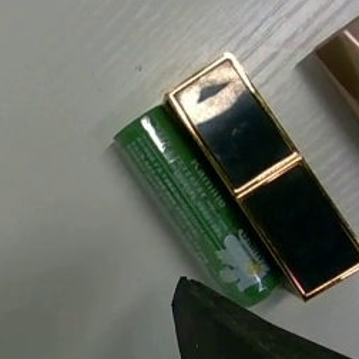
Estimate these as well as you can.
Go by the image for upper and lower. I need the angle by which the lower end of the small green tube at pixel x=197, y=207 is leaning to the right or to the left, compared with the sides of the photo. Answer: 34° to the right
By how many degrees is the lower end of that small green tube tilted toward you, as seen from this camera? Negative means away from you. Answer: -4
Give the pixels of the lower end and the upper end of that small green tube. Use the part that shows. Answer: x=260, y=301 and x=137, y=118
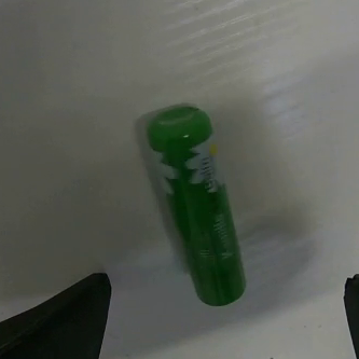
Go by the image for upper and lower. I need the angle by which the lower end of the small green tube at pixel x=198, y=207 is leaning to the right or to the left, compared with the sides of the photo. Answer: 15° to the right
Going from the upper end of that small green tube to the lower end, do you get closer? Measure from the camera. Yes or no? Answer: no
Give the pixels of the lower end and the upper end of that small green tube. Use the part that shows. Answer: x=225, y=304 and x=170, y=107
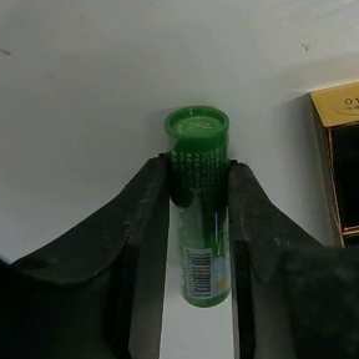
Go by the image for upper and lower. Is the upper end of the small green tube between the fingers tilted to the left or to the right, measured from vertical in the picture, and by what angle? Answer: 3° to the left
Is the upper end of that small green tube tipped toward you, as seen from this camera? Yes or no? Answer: yes
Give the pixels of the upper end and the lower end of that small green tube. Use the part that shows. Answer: x=195, y=106 and x=205, y=306
